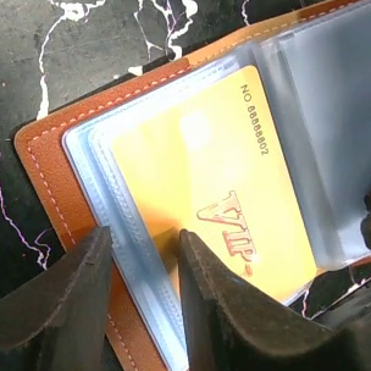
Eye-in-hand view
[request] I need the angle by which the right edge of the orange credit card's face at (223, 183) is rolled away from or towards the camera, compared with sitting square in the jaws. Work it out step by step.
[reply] Normal (right, down, forward): x=0.44, y=0.20, z=-0.88
Line between the fingertips: x=1.00, y=0.01, z=0.08
Result: away from the camera by 21 degrees
